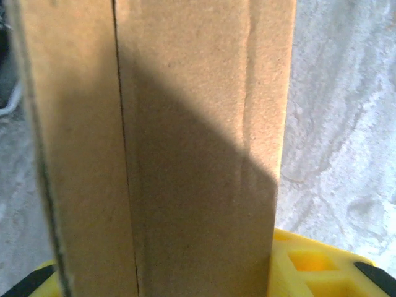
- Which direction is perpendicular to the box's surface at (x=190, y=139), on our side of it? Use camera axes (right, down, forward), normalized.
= (0.13, 0.25, -0.96)
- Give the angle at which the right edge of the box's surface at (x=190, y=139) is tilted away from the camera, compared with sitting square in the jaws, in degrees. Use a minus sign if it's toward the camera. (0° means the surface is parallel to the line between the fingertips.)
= 9
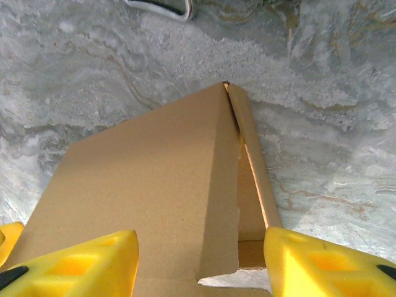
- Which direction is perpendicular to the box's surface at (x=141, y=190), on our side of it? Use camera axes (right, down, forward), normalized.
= (-0.54, -0.55, -0.64)
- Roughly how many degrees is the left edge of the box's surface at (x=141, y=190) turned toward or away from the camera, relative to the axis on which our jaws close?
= 31 degrees away
